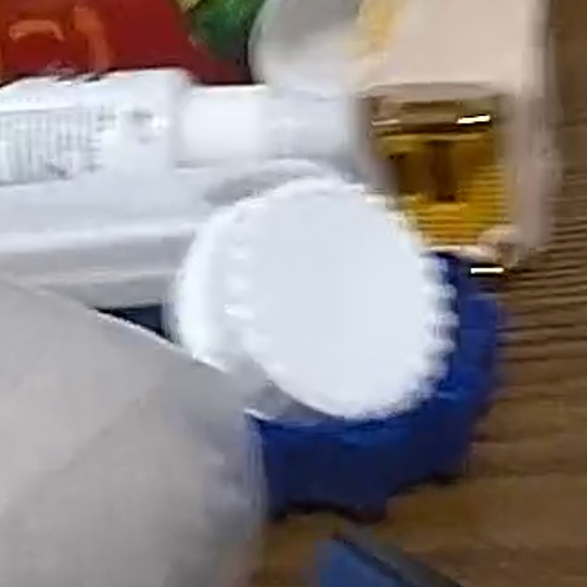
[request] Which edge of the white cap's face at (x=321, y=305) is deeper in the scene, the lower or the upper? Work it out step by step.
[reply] Normal (right, down, forward): (0.25, -0.41, -0.88)
Result: upper
